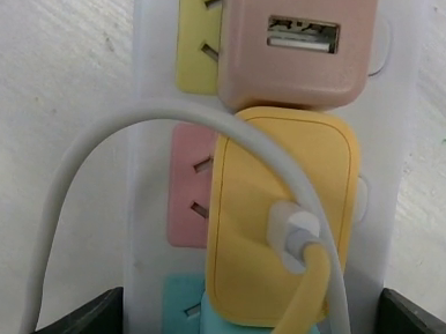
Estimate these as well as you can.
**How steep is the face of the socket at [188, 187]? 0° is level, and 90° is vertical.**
2°

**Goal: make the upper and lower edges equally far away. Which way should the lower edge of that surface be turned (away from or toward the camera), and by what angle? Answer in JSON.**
{"turn": "toward", "degrees": 6}

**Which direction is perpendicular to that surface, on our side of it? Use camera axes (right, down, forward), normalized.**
x=0.00, y=0.06, z=-1.00

